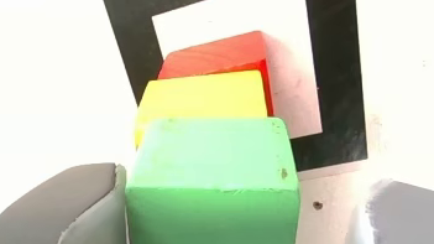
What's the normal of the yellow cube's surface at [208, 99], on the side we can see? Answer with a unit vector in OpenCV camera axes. [-0.09, -0.88, -0.46]
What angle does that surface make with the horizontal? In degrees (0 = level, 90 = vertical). 86 degrees
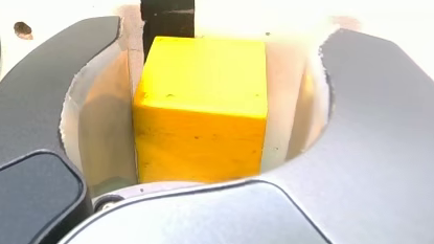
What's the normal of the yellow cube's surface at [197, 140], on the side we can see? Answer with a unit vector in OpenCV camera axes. [-0.05, 0.61, -0.79]
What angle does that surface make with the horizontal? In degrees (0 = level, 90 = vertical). 4 degrees
